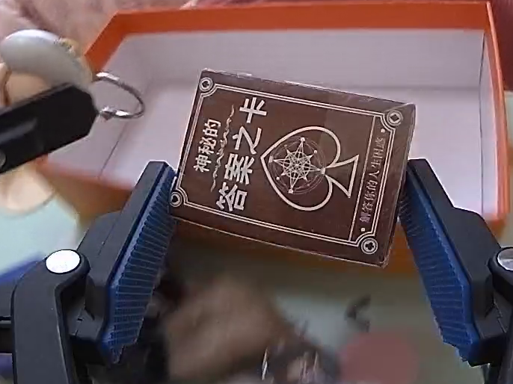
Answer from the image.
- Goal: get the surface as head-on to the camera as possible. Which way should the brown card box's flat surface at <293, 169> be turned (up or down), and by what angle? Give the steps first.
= Normal (right, down, forward): [-0.31, -0.02, -0.95]
Result: Turn it 4° down
